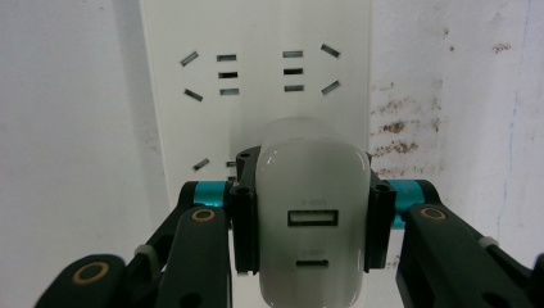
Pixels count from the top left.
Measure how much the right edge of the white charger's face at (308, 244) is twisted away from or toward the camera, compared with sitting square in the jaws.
toward by 2 degrees
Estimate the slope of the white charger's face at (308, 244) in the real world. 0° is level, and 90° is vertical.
1 degree
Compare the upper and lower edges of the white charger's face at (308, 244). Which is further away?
lower
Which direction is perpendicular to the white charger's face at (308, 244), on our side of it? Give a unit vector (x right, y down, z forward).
x=-0.03, y=0.23, z=-0.97
